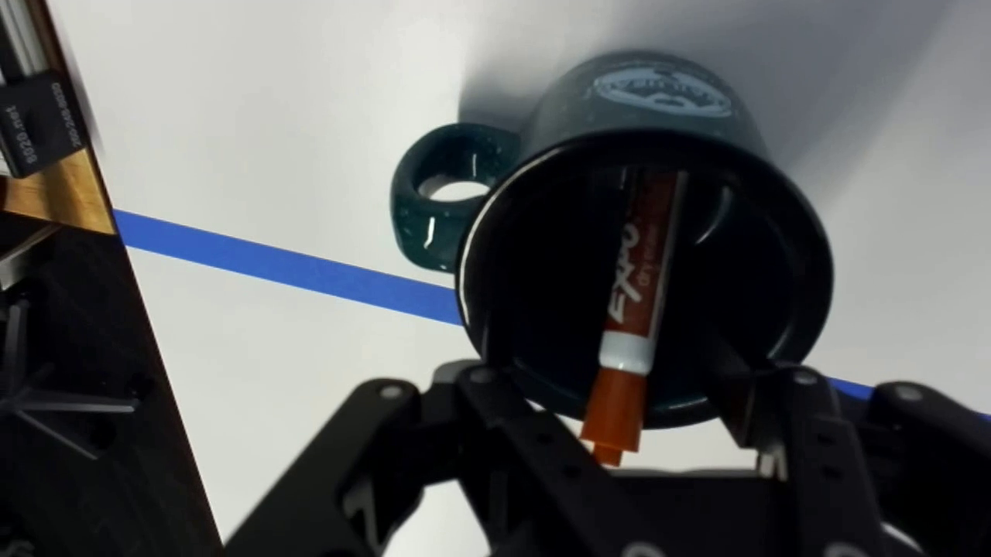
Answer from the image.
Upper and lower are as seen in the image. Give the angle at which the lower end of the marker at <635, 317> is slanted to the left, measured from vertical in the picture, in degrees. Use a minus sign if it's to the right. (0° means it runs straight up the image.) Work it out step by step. Ends: lower <607, 465>; upper <663, 170>
Result: 11
